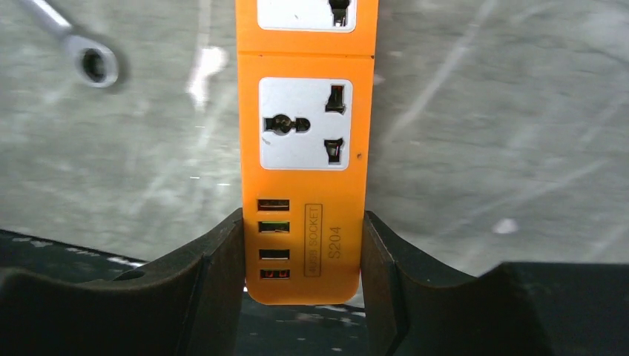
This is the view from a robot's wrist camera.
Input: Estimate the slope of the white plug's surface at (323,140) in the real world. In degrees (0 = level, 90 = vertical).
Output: 9 deg
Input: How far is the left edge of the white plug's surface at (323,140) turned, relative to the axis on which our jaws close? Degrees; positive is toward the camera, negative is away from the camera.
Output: 3
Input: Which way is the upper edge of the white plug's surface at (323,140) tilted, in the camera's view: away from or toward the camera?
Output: Toward
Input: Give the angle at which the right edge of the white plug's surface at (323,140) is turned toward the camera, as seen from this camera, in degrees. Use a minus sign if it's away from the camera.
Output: -3
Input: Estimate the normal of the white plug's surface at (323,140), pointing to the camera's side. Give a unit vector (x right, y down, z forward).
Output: [0.03, 0.29, -0.96]
